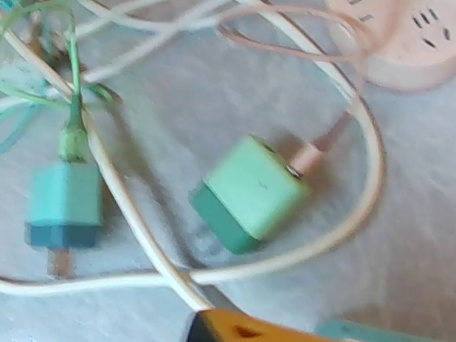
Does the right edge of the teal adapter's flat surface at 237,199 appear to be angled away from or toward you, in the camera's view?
toward me

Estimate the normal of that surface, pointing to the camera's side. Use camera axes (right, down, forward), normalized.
[-0.40, -0.06, -0.91]

